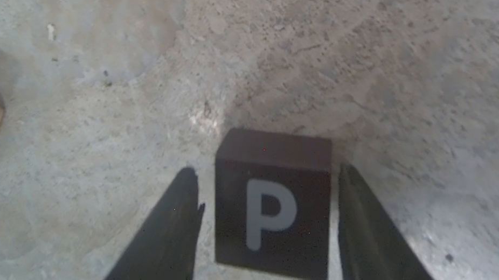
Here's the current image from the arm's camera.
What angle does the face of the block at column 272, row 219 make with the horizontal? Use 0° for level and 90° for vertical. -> 6 degrees
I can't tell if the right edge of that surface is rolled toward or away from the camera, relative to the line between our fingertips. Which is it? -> toward the camera
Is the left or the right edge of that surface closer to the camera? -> the right edge
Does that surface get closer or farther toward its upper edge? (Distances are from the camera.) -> closer
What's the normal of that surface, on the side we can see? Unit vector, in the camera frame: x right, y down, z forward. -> [-0.21, 0.36, -0.91]
